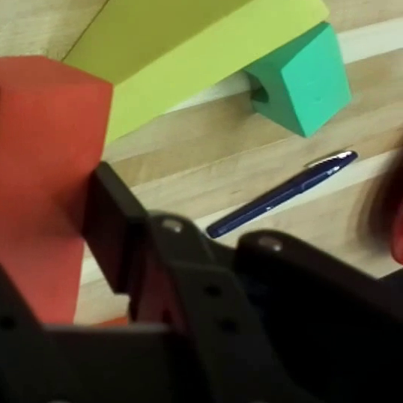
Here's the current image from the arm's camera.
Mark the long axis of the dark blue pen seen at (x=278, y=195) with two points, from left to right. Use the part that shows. (x=208, y=234) and (x=355, y=151)
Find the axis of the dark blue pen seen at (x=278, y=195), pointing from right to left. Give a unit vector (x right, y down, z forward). (-0.73, 0.46, -0.50)
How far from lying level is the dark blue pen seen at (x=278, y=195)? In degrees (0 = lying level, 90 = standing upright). 0°
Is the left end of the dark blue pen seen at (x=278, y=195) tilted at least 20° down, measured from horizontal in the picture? yep
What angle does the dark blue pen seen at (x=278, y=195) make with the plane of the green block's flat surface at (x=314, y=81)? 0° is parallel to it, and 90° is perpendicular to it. 1°
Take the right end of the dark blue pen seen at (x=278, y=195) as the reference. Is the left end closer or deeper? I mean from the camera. closer
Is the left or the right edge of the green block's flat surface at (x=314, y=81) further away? right
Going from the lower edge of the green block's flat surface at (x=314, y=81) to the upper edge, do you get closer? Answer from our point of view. yep
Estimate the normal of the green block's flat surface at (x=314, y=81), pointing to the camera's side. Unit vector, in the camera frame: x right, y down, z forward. (0.69, 0.53, -0.49)
